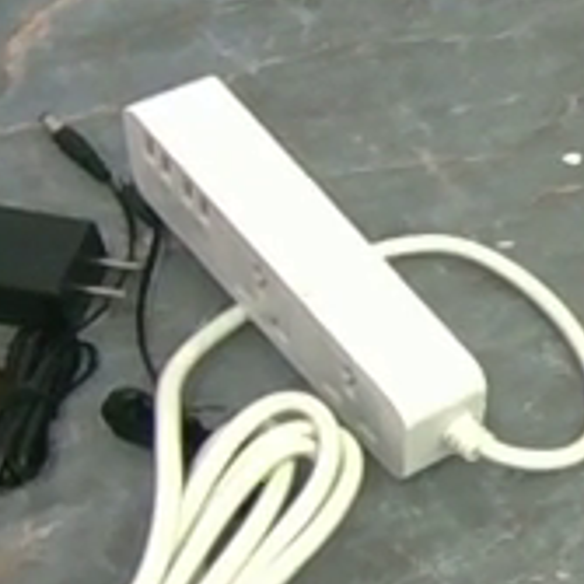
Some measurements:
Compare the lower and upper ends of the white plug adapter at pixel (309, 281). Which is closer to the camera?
Lower.

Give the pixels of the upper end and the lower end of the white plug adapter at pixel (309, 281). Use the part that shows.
(150, 96) and (455, 449)

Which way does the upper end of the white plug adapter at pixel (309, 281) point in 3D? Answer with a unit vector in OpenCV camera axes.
[-0.52, -0.69, 0.50]

